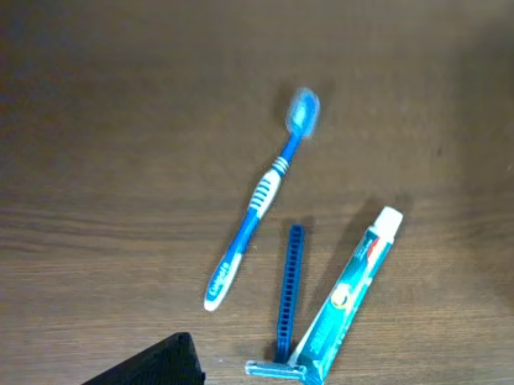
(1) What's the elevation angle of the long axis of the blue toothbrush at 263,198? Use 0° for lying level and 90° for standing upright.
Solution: 0°.
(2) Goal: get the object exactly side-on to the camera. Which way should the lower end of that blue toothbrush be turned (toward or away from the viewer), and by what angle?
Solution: Turn it away from the viewer by 4°.
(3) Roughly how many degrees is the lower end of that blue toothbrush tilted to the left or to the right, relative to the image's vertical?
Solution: Left by 27°.
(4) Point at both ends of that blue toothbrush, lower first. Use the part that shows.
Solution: 206,309 and 318,94
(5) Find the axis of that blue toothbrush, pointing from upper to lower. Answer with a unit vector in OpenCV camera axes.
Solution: x=-0.45, y=0.89, z=-0.06
